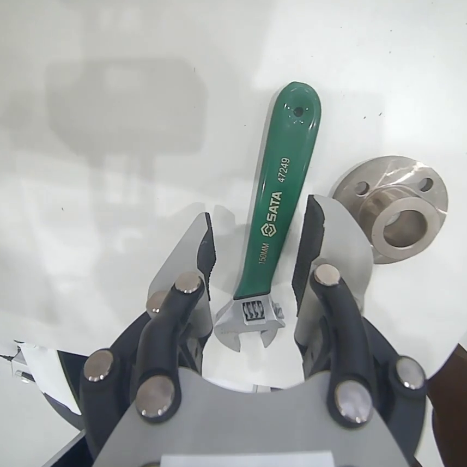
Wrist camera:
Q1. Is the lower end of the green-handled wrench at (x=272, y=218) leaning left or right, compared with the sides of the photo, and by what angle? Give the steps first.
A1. Ends: lower (x=241, y=352); upper (x=302, y=83)
Result: Left by 13 degrees.

